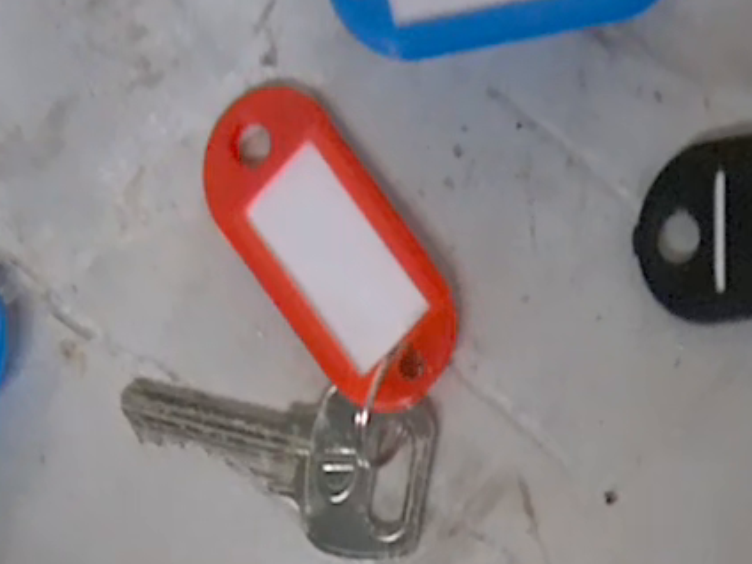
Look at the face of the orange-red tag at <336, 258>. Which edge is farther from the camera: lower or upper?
Upper
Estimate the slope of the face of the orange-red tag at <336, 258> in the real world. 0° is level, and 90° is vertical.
2°
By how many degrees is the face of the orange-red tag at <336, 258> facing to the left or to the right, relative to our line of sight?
21° left
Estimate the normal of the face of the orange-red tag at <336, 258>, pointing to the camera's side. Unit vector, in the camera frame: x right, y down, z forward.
[-0.32, -0.28, -0.91]
